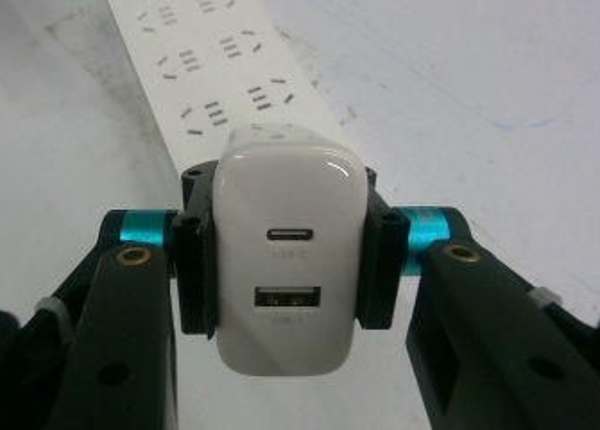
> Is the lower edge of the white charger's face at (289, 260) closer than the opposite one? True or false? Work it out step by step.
Normal (right, down, forward): x=0.12, y=0.26, z=-0.96
Result: false
